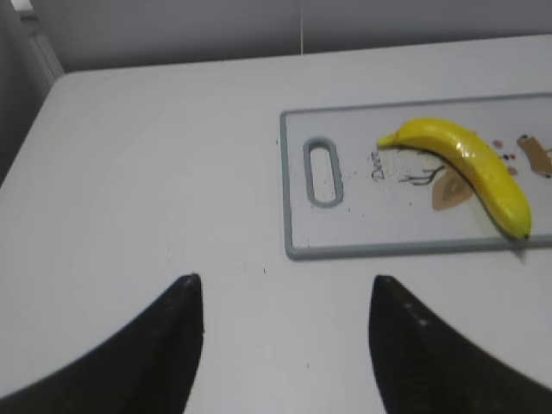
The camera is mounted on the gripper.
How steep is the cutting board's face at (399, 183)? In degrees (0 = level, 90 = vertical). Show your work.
Normal (right, down, forward): [-0.08, -0.62, -0.78]
Up: [-0.08, -0.62, -0.78]
Result: 0°
